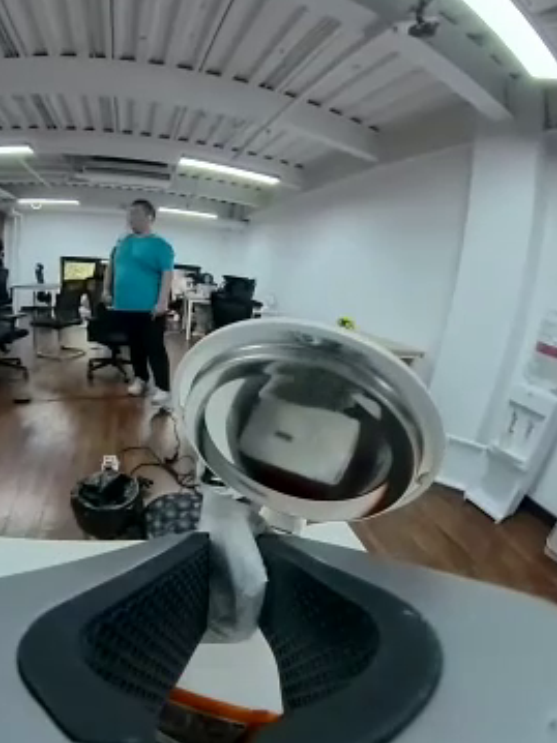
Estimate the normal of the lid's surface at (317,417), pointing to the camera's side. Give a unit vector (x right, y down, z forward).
[-0.32, 0.52, -0.80]
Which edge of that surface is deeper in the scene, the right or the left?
The left edge.
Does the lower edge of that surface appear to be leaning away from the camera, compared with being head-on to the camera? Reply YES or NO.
YES
